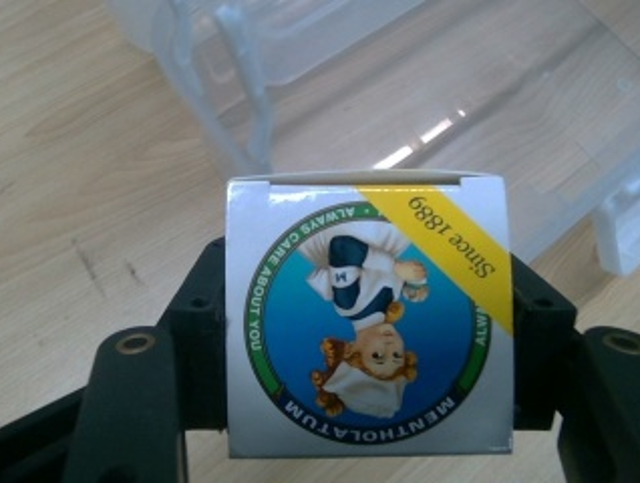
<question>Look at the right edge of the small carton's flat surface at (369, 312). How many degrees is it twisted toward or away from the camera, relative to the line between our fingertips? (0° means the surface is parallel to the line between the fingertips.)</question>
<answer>1° toward</answer>
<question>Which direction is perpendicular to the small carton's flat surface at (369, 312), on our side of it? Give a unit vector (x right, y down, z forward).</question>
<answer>[0.02, -0.05, -1.00]</answer>
